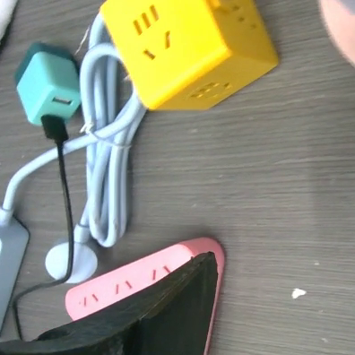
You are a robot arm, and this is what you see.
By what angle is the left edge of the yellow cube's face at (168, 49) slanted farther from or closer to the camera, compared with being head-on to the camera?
40 degrees farther.
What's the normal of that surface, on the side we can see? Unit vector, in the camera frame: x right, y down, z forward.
(-0.64, 0.17, -0.75)
